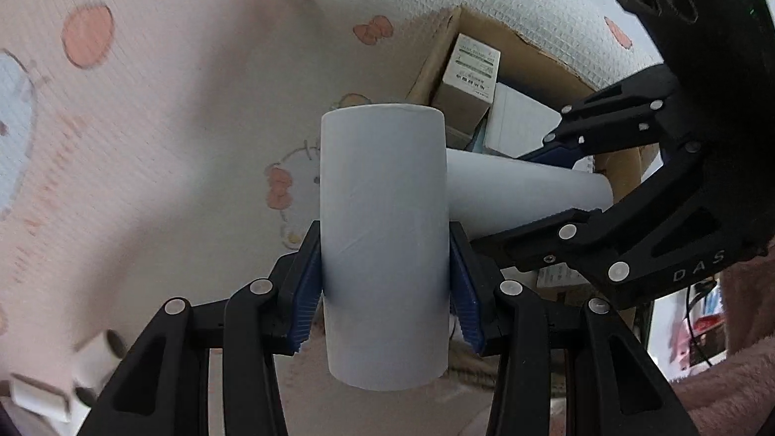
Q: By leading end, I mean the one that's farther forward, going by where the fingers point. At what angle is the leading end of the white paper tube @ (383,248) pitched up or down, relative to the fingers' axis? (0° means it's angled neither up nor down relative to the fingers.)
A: 65 deg up
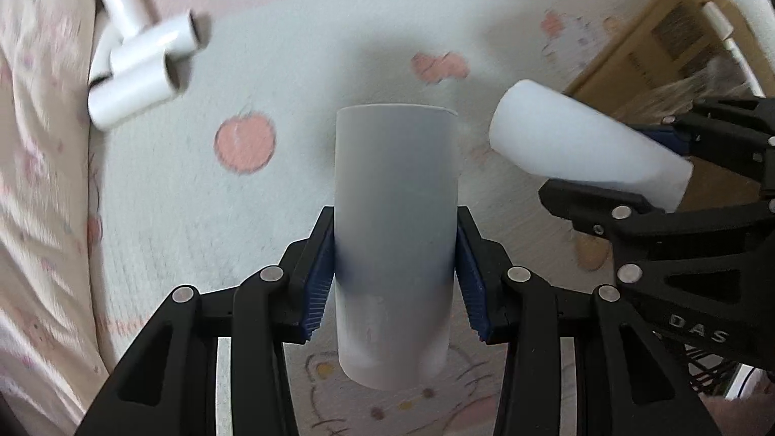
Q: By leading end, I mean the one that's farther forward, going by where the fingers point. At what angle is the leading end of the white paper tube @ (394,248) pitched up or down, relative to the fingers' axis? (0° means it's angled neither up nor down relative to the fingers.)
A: 70 deg up
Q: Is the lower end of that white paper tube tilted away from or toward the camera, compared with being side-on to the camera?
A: away
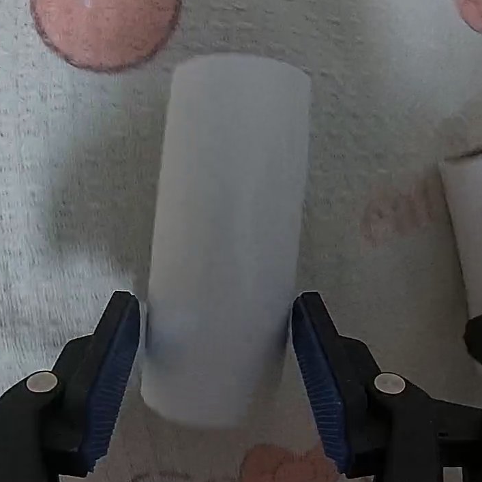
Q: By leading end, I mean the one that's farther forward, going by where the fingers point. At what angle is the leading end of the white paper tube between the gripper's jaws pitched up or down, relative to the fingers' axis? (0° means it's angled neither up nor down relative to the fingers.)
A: 73 deg up
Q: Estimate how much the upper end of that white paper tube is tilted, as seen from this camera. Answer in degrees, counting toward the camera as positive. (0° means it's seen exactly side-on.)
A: 5
